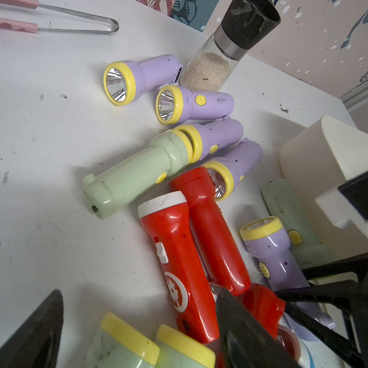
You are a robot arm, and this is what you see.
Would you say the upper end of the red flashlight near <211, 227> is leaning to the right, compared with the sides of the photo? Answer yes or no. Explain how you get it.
Ends: upper <191, 169>; lower <234, 296>
Result: No
